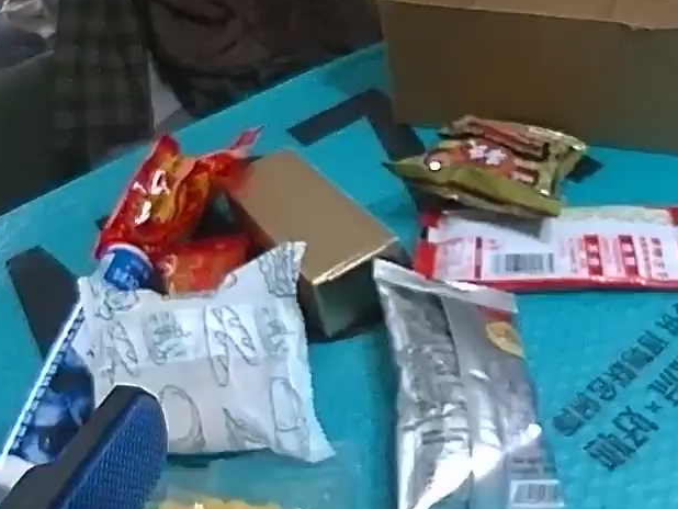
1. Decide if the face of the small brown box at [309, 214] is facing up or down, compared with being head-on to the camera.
Up.
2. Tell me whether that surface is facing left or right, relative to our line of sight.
Left.
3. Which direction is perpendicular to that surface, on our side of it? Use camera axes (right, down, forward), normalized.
[-0.18, -0.72, -0.67]
